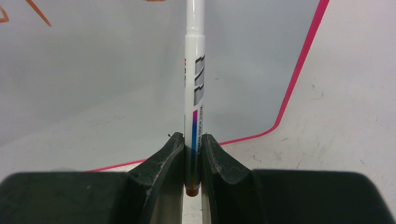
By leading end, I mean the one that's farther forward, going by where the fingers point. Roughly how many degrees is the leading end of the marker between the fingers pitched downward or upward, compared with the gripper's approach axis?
up by 53°

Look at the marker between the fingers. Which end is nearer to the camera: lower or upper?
upper

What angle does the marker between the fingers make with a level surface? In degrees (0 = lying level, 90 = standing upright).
17°

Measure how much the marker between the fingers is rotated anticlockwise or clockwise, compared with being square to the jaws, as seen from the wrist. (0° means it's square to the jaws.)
clockwise by 2°

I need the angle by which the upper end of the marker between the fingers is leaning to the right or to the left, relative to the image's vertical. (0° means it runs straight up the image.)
right by 2°

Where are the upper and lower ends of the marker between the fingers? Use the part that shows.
(x=197, y=0) and (x=191, y=196)

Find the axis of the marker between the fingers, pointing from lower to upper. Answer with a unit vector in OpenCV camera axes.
[0.03, -0.97, -0.23]

